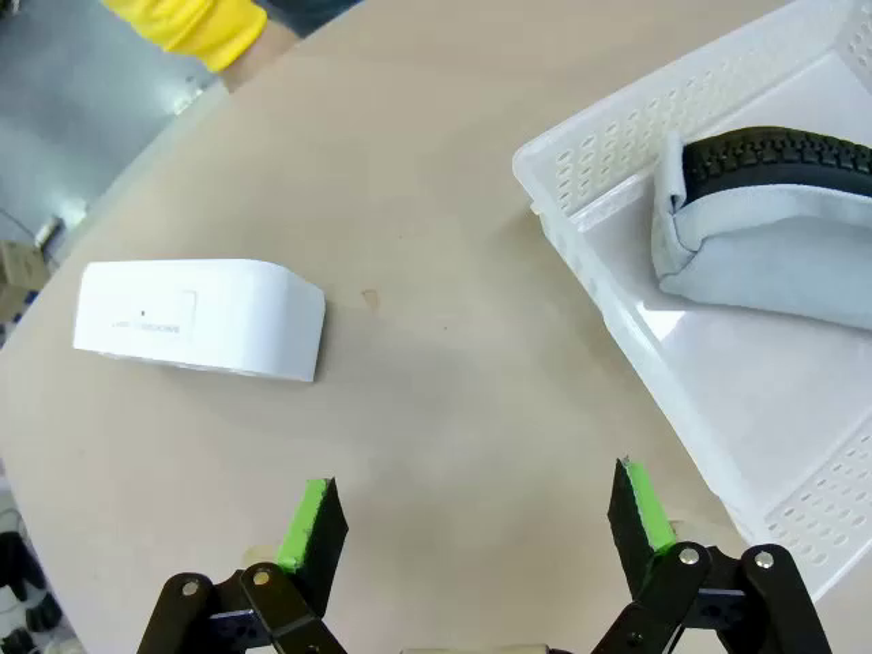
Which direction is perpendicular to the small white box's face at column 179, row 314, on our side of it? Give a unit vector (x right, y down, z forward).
x=-0.17, y=-0.12, z=-0.98
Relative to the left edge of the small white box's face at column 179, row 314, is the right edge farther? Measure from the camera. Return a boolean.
False
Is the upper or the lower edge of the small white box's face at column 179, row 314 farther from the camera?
Upper.
